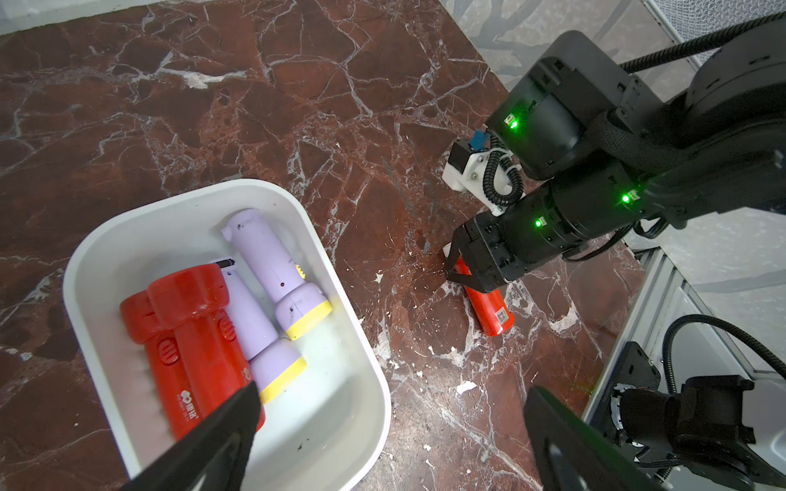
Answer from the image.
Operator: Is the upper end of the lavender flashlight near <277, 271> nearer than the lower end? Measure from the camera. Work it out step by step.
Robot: Ends: upper <239, 212>; lower <313, 326>
Axis, lower to upper (right, down, forward): (-0.61, -0.78, 0.13)
Result: nope
